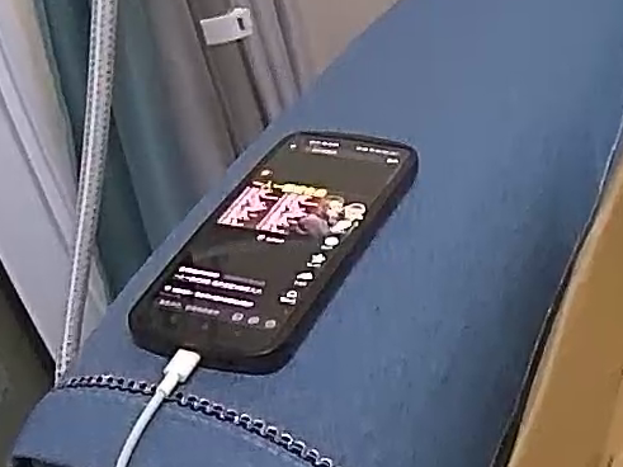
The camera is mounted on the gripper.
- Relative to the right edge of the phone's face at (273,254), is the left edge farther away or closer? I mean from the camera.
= Farther away.
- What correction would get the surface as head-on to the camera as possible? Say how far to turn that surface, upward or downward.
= Turn it down by 53 degrees.
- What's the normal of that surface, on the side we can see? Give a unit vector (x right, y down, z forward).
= [-0.12, -0.81, -0.58]
